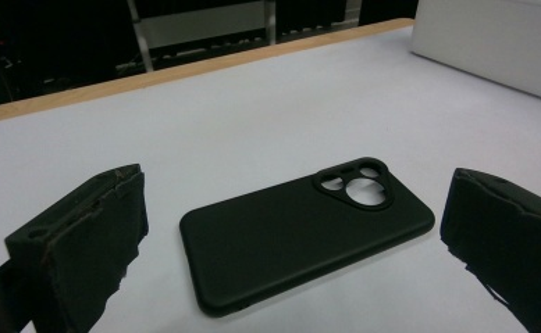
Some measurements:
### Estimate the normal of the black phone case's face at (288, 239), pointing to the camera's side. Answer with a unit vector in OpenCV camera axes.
[-0.01, -0.75, -0.66]

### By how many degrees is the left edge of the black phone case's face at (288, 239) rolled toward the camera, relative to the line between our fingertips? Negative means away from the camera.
-1

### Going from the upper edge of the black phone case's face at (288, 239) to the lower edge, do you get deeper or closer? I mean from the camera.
Closer

